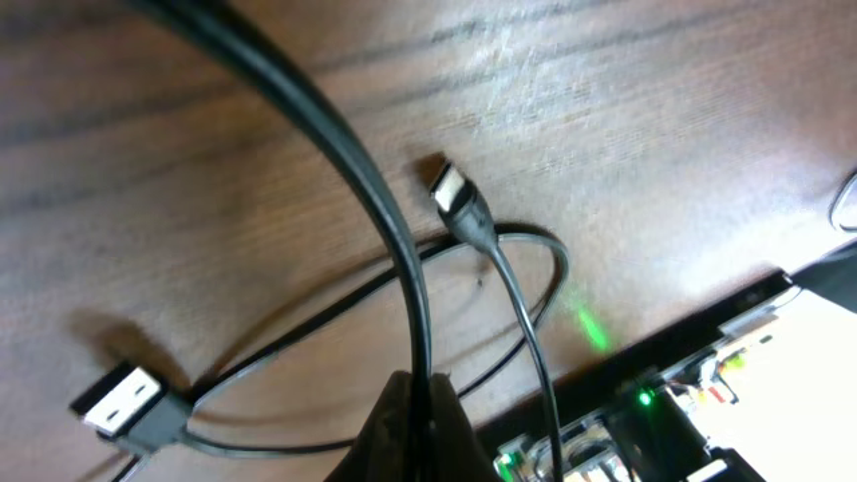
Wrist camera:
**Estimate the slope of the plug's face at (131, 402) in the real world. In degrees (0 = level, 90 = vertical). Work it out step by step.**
Normal (right, down, forward): (0.56, 0.59, -0.58)
Up: (0.42, 0.73, -0.54)
Result: 11°

